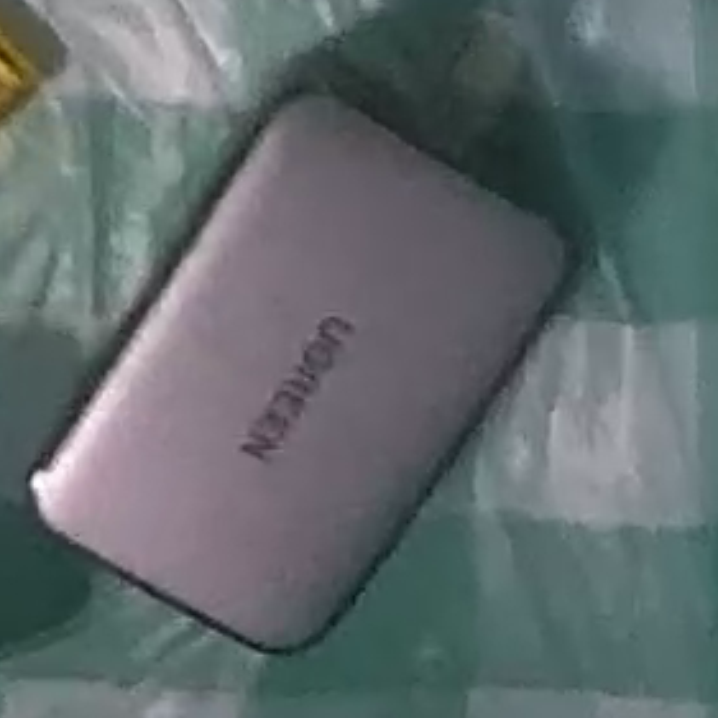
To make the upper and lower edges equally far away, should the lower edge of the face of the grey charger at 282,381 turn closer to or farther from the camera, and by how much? Turn it 17° closer to the camera
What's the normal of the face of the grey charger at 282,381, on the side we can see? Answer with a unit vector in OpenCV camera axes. x=0.05, y=0.28, z=-0.96
